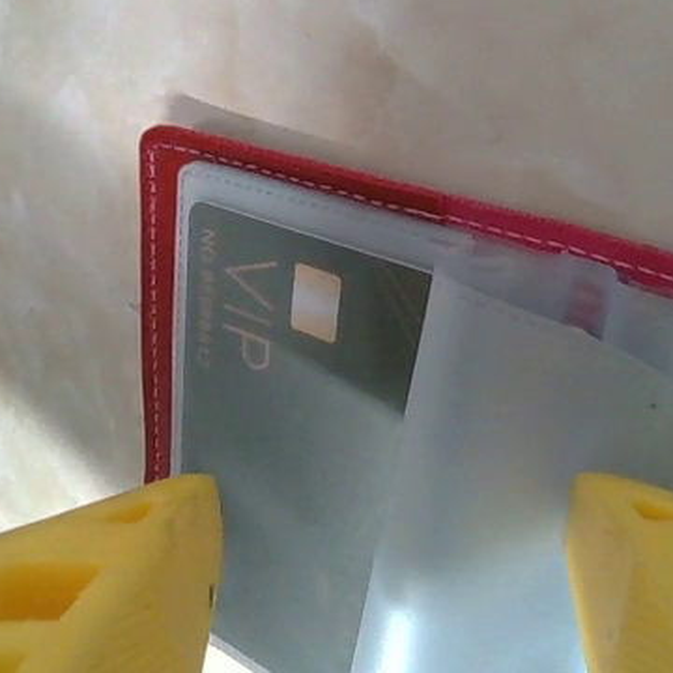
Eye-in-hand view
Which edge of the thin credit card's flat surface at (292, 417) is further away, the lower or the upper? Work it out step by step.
Normal (right, down, forward): [-0.61, 0.29, -0.73]
Result: lower
